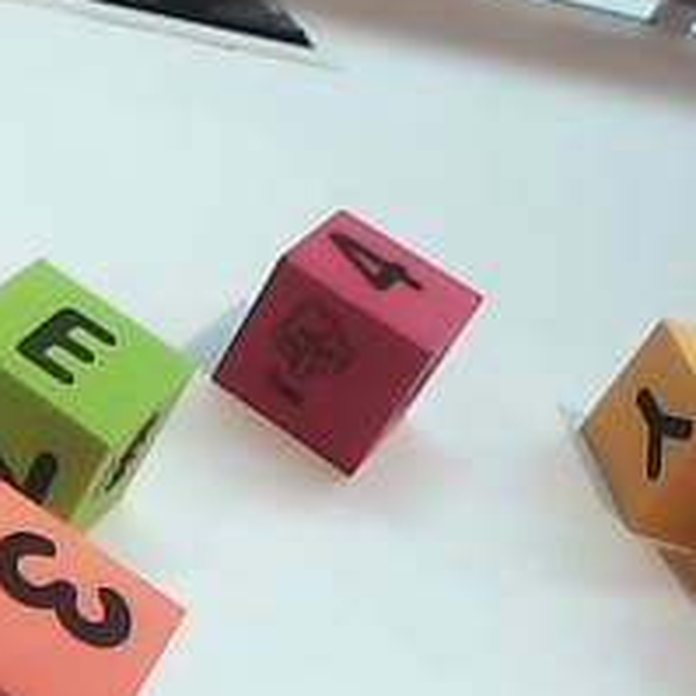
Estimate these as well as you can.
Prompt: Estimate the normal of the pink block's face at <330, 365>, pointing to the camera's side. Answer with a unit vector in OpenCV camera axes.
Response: [-0.33, 0.36, -0.87]

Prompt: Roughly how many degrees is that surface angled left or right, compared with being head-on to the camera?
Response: left by 21°

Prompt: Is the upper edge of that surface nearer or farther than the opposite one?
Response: nearer

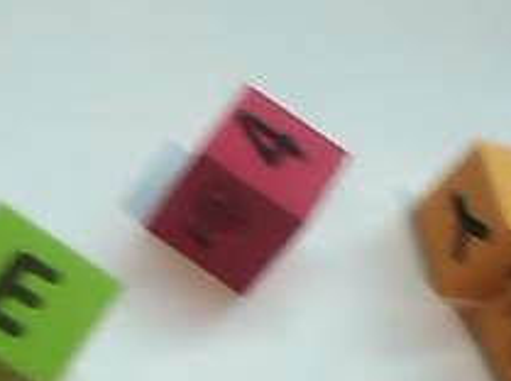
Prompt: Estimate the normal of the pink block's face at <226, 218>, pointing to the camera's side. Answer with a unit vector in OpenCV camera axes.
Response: [-0.34, 0.55, -0.76]

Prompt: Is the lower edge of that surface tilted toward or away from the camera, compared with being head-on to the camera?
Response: away

